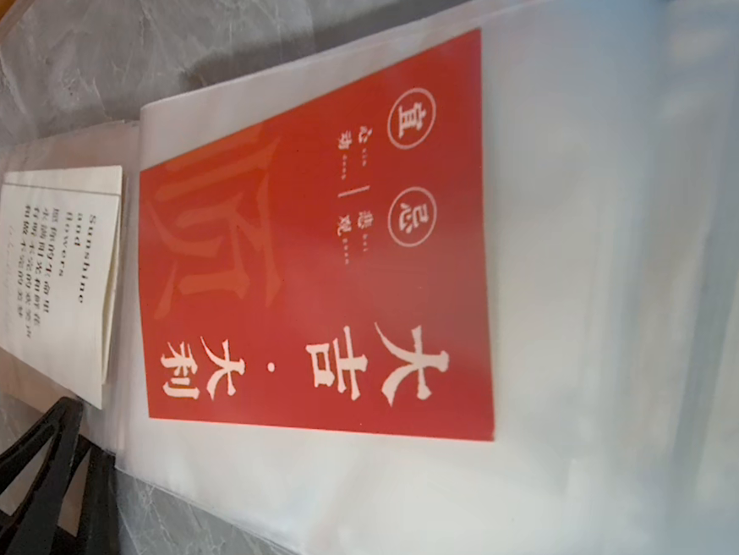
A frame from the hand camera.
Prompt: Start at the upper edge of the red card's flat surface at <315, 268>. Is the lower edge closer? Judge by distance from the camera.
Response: yes

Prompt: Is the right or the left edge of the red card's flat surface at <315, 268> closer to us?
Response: the right edge

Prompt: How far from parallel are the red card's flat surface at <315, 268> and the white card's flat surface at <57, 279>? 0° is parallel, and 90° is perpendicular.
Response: 6 degrees

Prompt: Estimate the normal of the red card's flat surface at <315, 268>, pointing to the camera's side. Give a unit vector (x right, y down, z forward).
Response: [-0.57, -0.10, -0.81]

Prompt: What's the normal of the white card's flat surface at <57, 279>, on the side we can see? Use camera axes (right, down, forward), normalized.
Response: [-0.61, -0.19, -0.77]

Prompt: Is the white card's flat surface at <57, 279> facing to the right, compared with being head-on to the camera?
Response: no

